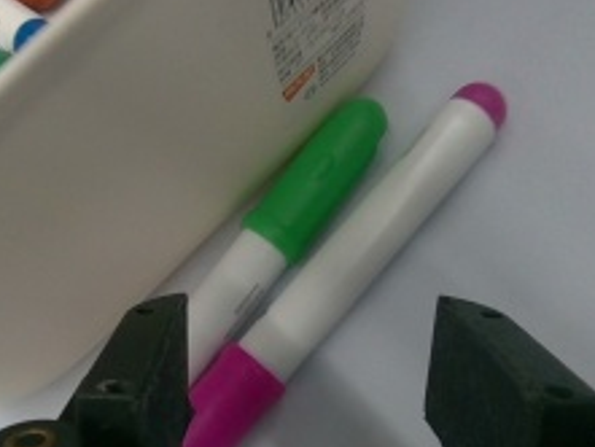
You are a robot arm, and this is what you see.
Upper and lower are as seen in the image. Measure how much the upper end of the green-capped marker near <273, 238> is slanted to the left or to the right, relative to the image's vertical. 38 degrees to the right
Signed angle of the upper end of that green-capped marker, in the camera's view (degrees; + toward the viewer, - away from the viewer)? -10
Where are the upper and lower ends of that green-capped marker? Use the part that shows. <380, 105> and <173, 366>
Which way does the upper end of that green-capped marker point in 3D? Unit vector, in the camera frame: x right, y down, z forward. x=0.61, y=-0.77, z=0.21
